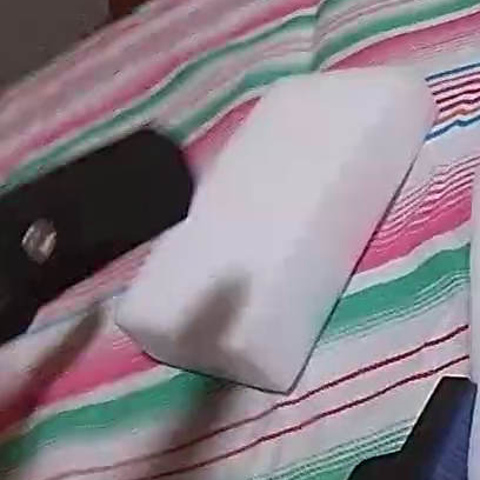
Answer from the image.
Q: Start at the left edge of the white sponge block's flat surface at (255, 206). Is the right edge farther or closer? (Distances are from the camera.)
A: closer
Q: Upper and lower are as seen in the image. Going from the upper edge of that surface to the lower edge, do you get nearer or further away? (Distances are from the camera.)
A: nearer
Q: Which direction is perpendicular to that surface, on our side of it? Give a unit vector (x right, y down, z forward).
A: [-0.52, -0.65, -0.56]
